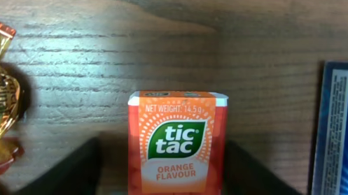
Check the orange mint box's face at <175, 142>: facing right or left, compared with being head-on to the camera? right
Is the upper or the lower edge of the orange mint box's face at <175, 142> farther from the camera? lower
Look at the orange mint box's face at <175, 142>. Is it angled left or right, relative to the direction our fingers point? right
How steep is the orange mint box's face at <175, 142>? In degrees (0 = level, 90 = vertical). 2°
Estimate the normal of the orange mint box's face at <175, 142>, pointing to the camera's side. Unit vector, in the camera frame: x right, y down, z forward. x=0.14, y=0.15, z=-0.98
